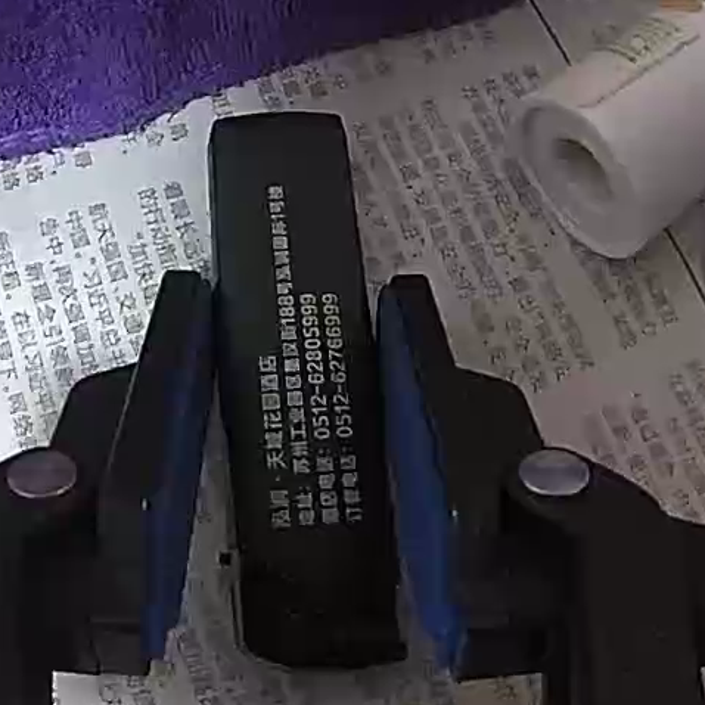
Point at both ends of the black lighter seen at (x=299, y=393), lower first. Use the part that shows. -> (x=326, y=672) and (x=274, y=111)
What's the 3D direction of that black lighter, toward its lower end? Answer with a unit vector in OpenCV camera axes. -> [0.11, 0.98, -0.19]
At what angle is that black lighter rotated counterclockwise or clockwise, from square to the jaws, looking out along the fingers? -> 7 degrees CCW.
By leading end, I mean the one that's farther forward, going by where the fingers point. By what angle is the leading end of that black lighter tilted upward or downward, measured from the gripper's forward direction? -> 45 degrees up.
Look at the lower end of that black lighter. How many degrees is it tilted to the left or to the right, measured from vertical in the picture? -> 5 degrees right.
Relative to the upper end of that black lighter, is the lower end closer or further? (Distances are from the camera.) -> Closer.
